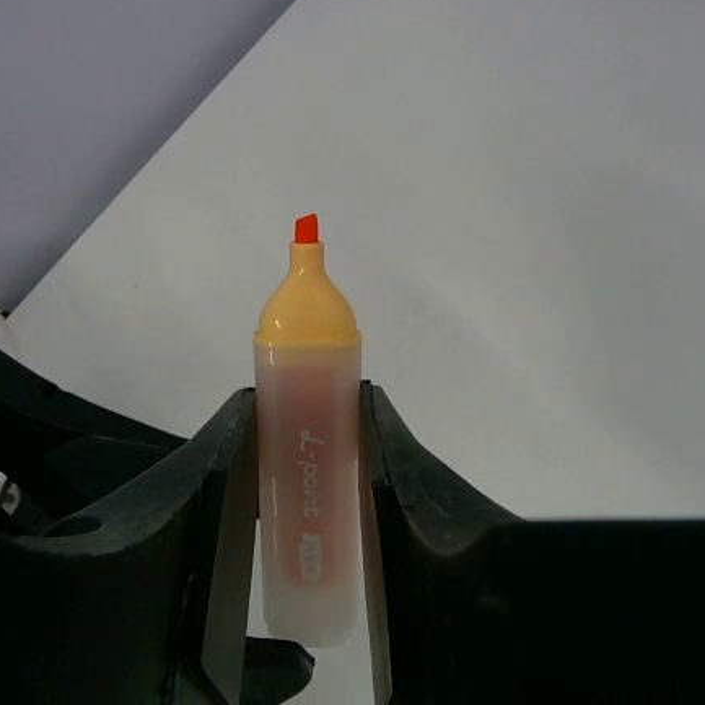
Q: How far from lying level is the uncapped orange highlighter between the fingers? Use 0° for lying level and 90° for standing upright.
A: 32°.
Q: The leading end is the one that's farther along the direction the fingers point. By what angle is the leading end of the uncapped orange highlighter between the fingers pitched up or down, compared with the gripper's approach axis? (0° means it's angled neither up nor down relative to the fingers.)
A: Up by 52°.
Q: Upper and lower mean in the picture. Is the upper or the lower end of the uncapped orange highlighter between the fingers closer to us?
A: Upper.
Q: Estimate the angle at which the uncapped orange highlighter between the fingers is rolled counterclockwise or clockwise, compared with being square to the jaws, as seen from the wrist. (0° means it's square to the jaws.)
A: 0°.
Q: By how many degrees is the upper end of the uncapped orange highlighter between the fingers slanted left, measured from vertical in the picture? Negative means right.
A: 1
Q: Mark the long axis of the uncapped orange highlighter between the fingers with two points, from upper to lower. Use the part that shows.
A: (x=307, y=215) and (x=315, y=648)
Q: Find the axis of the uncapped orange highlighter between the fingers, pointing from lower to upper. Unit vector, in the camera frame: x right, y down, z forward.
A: [0.00, -0.97, -0.26]
